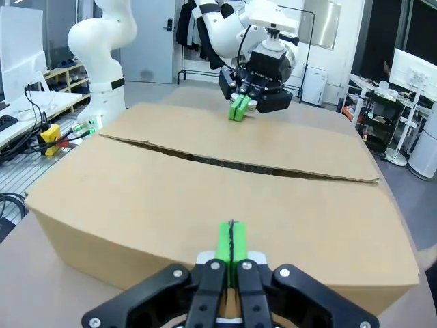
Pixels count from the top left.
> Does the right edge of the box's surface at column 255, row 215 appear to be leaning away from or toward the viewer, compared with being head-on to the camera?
Away
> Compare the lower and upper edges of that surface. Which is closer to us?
The lower edge
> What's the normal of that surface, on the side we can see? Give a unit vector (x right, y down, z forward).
[0.07, -0.86, -0.50]
